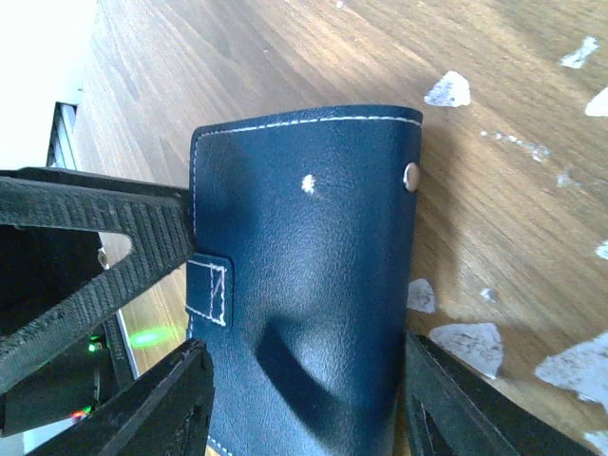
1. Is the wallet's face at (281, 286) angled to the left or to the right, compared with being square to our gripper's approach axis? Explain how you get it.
Normal (right, down, forward): [-0.63, 0.01, -0.77]
Fingers: [0.00, -0.44, 0.90]
Result: to the left
